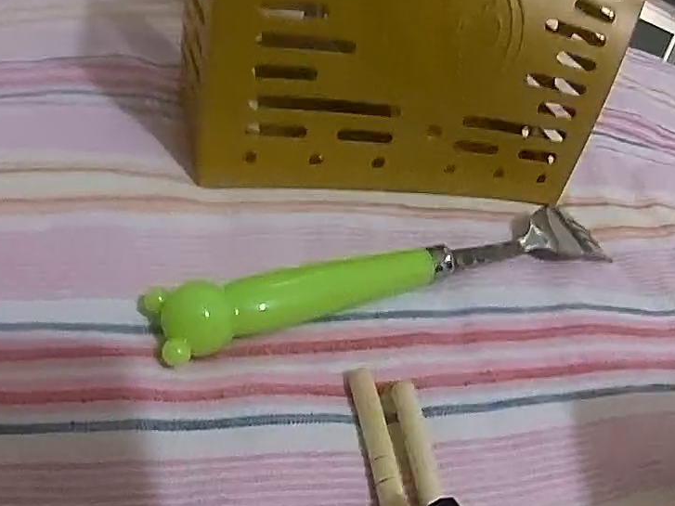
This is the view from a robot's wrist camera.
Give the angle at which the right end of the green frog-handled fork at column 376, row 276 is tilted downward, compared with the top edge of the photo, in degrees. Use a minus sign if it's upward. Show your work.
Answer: Ends: right column 601, row 223; left column 147, row 333
Result: -14
